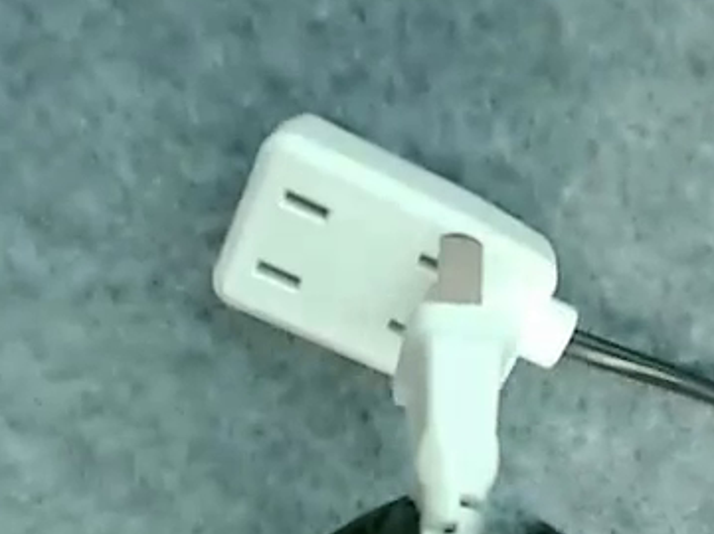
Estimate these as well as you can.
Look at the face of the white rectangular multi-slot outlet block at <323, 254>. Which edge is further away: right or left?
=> Left.
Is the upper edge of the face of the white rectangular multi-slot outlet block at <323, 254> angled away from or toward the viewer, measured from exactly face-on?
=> Toward.
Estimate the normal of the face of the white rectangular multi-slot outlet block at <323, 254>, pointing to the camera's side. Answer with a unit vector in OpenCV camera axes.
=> [-0.18, 0.31, -0.94]
